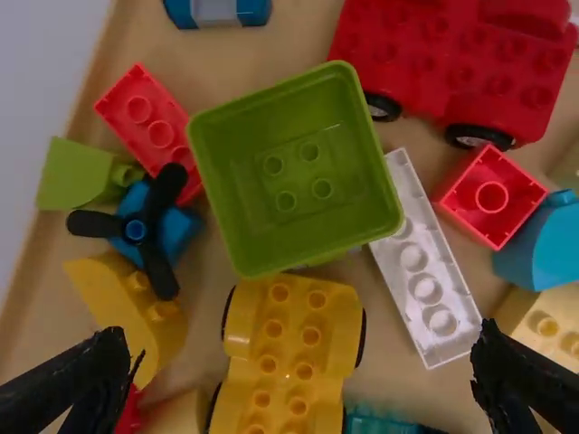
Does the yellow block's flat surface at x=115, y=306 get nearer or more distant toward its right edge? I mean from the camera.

Nearer

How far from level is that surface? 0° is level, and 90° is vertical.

6°

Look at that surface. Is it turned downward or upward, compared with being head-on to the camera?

Downward

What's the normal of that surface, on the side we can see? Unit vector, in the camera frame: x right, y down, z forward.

x=-0.18, y=0.11, z=-0.98

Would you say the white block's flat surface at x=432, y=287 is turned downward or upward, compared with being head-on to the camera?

Downward

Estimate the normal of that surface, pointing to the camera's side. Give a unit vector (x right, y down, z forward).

x=-0.13, y=0.08, z=-0.99

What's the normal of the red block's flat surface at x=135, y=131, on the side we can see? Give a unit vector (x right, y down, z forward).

x=-0.10, y=-0.02, z=-0.99

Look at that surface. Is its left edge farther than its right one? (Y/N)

Y

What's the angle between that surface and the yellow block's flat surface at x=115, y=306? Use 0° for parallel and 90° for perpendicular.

9°

